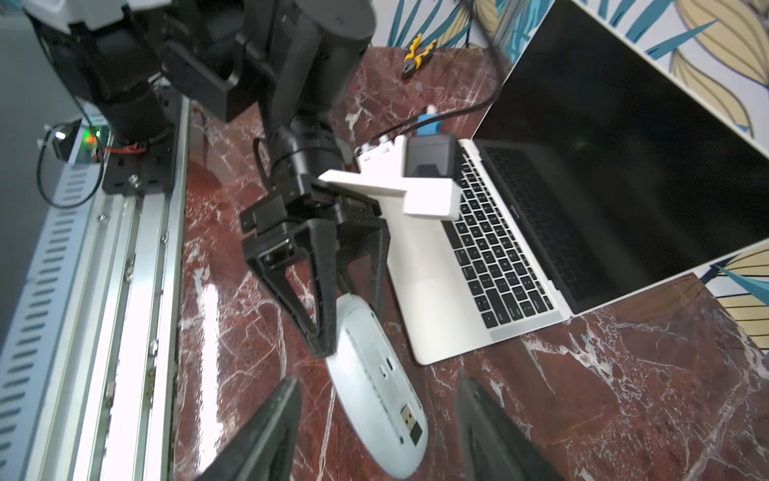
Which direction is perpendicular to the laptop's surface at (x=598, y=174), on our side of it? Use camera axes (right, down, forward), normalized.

(-0.93, 0.13, -0.34)

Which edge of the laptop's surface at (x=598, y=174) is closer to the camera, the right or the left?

right

